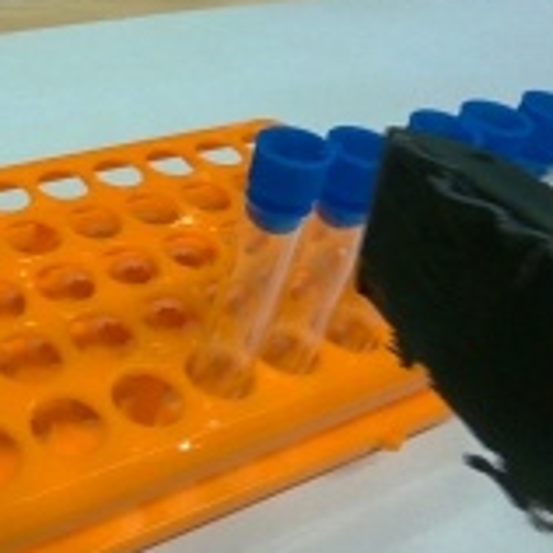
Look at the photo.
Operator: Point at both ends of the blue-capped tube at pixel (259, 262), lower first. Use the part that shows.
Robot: (215, 395) and (302, 130)
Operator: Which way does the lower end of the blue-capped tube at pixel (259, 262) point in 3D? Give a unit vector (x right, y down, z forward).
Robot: (-0.24, 0.68, 0.69)
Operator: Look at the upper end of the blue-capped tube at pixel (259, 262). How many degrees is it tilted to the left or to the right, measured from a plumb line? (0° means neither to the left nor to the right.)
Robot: 0 degrees
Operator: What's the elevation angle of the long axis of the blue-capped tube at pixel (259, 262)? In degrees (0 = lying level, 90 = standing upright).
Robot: 84 degrees
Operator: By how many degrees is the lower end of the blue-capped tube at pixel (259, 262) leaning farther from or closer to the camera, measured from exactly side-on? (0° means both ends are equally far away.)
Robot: farther by 45 degrees
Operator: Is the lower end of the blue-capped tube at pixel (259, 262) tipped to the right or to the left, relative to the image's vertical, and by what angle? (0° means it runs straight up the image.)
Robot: left by 18 degrees
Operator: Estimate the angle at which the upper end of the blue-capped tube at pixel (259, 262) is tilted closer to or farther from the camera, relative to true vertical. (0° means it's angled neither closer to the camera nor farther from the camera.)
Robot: closer by 6 degrees
